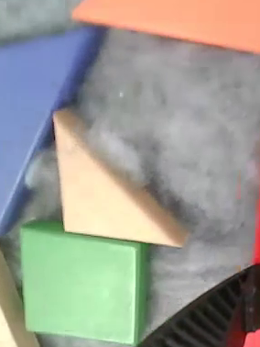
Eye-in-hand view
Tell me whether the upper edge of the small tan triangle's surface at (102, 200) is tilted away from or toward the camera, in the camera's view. Toward.
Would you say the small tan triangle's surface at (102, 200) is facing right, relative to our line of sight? No.
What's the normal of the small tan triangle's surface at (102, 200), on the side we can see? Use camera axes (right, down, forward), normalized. [-0.34, 0.30, -0.89]
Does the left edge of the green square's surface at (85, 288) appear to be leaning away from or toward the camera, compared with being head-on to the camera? Away.
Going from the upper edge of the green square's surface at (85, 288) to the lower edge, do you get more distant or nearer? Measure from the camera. More distant.
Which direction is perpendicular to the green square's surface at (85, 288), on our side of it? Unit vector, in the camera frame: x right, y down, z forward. [-0.37, 0.23, -0.90]
